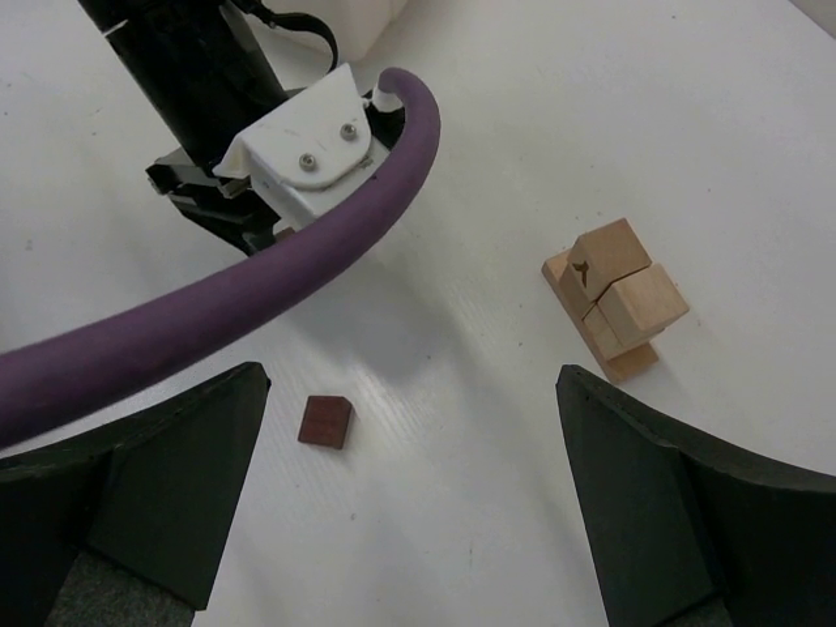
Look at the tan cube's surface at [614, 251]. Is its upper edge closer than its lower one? no
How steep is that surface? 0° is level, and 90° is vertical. 1°
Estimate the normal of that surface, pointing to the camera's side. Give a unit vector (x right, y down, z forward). x=-0.05, y=-0.29, z=-0.95
